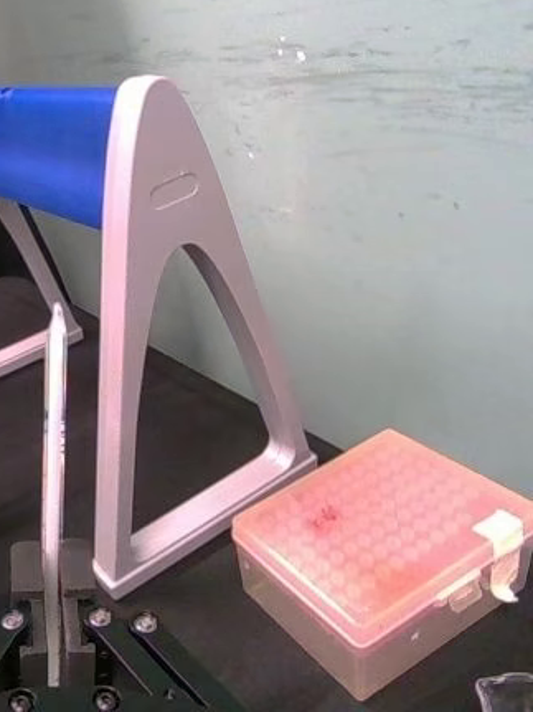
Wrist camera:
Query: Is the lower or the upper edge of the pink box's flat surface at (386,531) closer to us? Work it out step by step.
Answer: Normal (right, down, forward): [-0.06, -0.83, -0.56]
Result: Lower
